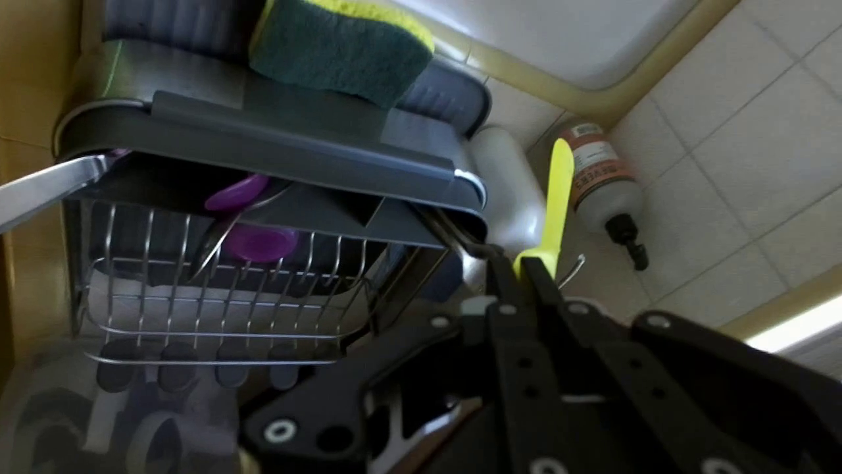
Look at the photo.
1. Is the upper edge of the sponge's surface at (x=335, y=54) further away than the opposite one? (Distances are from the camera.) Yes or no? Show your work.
Normal (right, down, forward): [0.12, 0.89, -0.44]
Result: No
